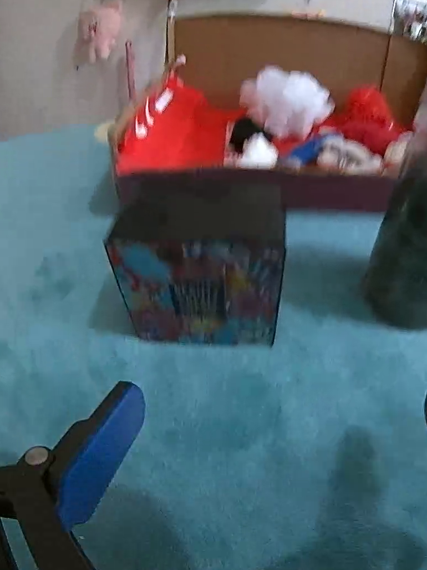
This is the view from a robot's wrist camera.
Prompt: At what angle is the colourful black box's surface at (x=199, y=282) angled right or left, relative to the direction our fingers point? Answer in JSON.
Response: {"direction": "right", "degrees": 3}

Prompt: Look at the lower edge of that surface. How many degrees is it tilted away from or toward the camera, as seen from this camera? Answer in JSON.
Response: {"direction": "away", "degrees": 46}

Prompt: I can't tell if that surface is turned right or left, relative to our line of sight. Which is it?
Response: Left.

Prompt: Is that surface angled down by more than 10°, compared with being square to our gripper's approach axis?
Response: Yes.

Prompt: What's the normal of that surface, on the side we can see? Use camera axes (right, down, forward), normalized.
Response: (-0.10, 0.72, -0.68)

